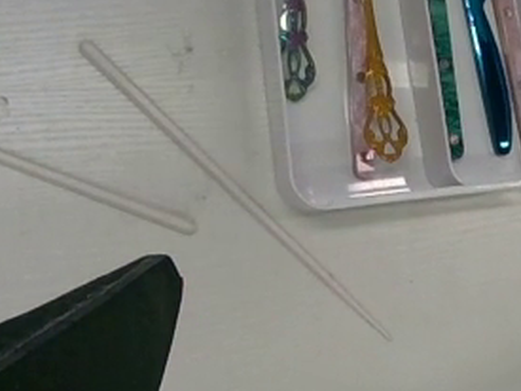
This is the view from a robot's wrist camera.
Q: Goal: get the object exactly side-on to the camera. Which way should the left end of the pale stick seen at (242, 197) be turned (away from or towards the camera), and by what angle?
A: Turn it away from the camera by 3 deg
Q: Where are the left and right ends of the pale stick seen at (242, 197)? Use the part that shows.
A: (81, 43) and (391, 338)
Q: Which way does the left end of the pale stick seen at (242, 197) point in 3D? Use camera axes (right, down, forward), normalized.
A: (-0.71, -0.70, -0.06)
